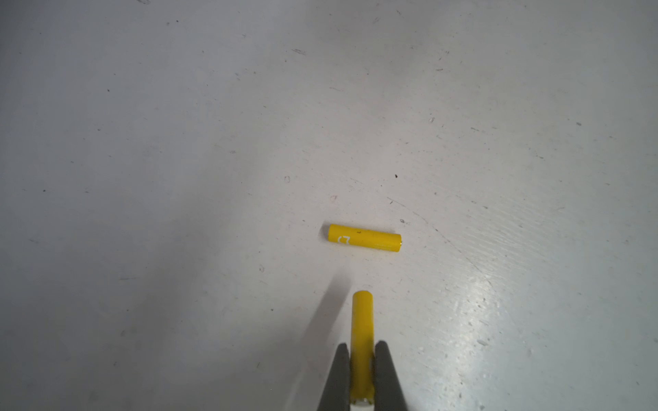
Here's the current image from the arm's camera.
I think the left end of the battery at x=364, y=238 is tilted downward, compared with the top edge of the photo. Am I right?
nope
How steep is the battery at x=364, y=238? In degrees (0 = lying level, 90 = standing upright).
1°
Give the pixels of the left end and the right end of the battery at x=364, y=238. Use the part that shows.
x=328, y=232 and x=401, y=244
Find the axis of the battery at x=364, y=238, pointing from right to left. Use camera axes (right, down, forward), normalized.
x=-0.98, y=-0.14, z=0.11
